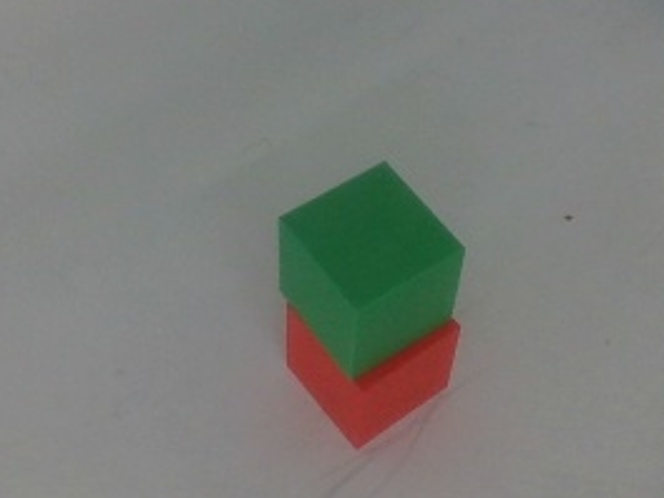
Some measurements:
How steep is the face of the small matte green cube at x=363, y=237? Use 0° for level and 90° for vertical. 2 degrees
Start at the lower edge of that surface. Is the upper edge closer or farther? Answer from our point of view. farther
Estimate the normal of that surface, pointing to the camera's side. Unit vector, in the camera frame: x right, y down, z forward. x=0.01, y=-0.55, z=-0.84
